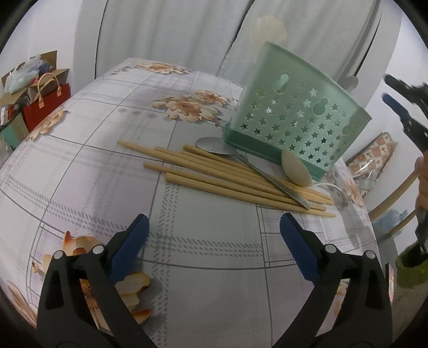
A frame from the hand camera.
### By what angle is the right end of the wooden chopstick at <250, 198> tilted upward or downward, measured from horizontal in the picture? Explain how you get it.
Ends: right <335, 217>; left <165, 176>
Result: Down by 13°.

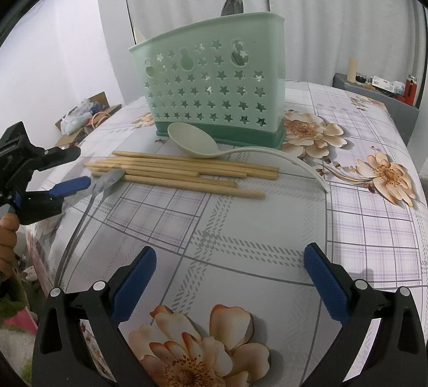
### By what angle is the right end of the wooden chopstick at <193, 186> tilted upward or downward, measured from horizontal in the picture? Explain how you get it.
Ends: right <265, 196>; left <122, 177>
Result: Down by 8°.

